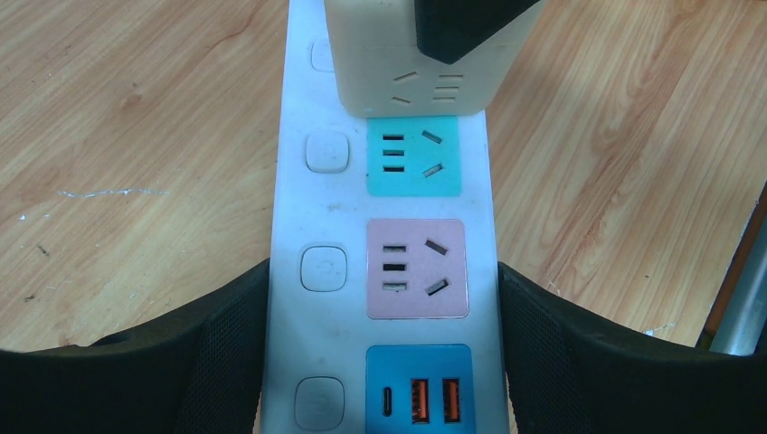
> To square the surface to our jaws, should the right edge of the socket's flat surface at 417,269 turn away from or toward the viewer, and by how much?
turn it toward the viewer by 3°
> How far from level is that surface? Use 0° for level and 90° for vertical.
1°
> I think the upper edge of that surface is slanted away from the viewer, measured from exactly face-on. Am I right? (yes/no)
yes
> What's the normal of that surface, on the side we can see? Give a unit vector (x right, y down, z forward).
x=0.04, y=-0.27, z=-0.96
